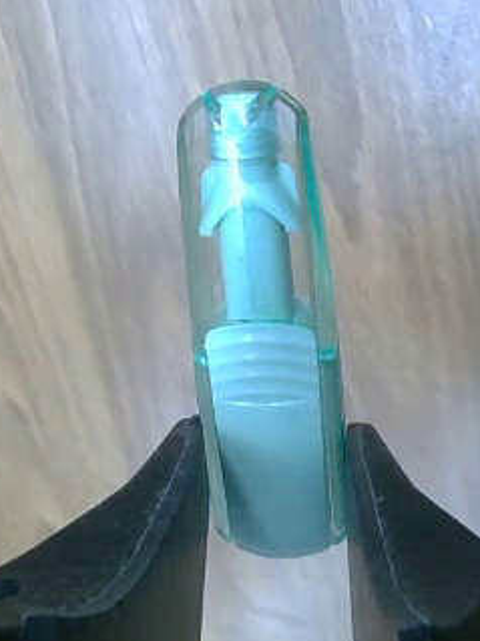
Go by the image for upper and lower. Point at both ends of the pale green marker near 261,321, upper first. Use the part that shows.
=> 234,82 and 288,557
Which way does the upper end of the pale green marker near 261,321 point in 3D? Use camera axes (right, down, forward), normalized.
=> [-0.11, -0.98, -0.14]
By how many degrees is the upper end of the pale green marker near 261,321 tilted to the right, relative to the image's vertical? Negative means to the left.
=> -6
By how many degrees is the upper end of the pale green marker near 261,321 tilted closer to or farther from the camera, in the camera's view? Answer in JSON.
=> {"direction": "closer", "degrees": 9}
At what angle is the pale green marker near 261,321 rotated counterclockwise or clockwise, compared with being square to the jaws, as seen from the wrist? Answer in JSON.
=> {"direction": "CCW", "degrees": 7}
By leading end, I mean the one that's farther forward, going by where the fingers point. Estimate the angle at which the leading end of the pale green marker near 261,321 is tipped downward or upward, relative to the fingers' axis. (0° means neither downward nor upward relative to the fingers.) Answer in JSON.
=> {"direction": "up", "degrees": 50}
